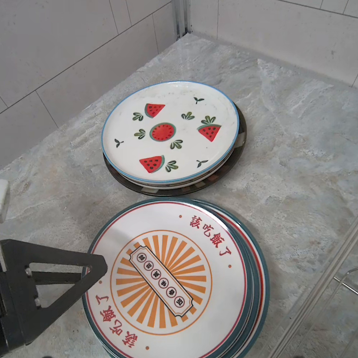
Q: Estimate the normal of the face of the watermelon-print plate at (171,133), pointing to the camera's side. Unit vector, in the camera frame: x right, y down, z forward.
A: [-0.09, -0.65, -0.76]
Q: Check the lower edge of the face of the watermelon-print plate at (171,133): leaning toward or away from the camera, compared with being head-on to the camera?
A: Toward
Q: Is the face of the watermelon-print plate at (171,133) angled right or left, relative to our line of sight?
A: Left
